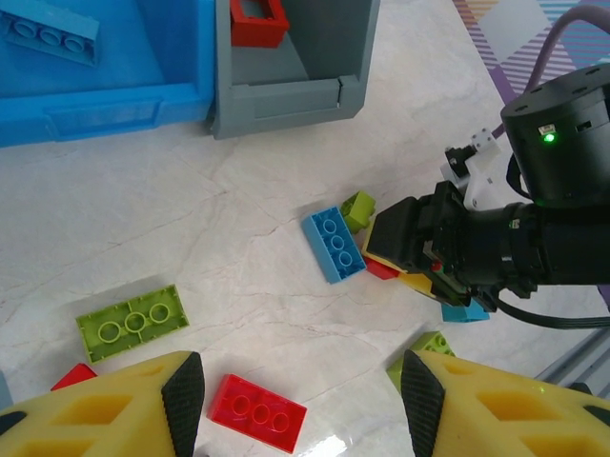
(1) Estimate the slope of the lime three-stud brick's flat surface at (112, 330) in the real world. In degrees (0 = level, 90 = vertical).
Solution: 3°
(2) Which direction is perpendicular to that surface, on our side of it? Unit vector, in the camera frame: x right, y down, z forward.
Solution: (0.48, -0.32, -0.82)
